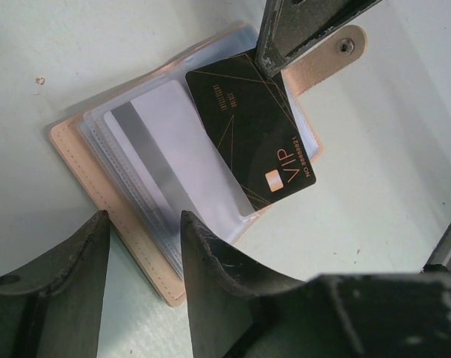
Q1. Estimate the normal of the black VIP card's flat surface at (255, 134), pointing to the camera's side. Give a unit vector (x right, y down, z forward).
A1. (0.36, -0.01, -0.93)

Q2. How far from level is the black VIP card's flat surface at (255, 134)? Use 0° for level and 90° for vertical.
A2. 19°

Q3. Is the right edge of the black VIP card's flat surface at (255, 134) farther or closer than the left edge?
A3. Farther

